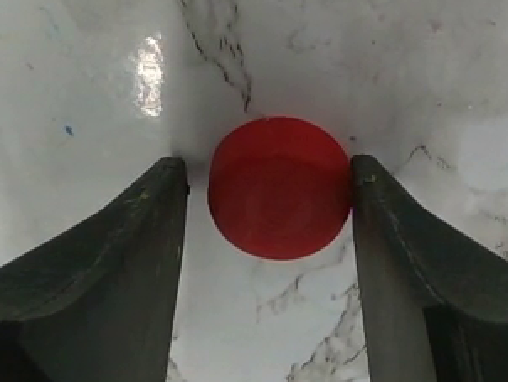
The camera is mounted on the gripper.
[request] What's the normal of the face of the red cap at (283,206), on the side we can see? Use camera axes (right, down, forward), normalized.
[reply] (0.01, 0.51, -0.86)
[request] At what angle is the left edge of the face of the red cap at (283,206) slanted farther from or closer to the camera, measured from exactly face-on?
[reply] 3° closer
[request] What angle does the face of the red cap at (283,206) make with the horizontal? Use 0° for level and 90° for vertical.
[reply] 7°
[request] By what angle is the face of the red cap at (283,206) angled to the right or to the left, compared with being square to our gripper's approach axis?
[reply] 4° right
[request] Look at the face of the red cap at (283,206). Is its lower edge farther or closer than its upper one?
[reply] farther
